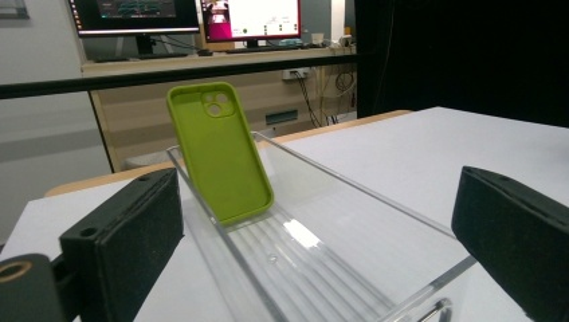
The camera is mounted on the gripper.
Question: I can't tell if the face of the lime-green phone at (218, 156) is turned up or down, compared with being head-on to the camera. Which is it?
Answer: Up

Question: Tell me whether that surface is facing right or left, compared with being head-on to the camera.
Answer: Right

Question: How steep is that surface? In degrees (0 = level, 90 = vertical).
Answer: 52°

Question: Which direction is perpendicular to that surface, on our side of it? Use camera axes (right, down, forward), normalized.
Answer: x=0.35, y=-0.32, z=-0.88

